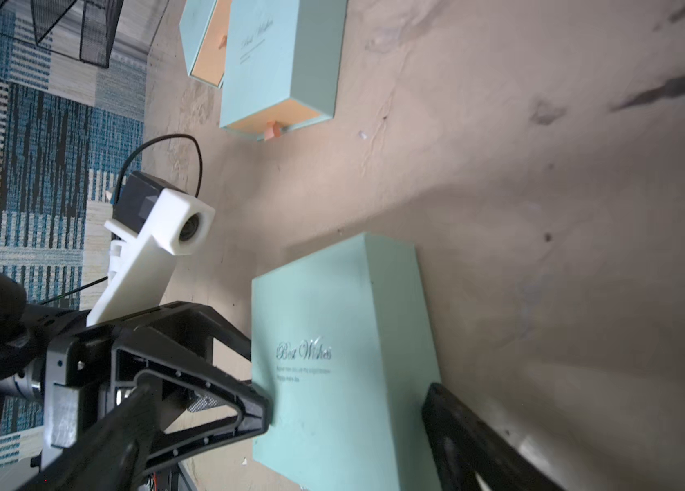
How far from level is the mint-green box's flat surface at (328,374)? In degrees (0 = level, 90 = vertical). 6 deg
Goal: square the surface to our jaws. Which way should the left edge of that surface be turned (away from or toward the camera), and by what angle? Turn it toward the camera by 53 deg
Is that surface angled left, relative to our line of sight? Yes
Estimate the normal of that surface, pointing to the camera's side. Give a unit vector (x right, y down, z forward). (-0.67, -0.14, -0.73)
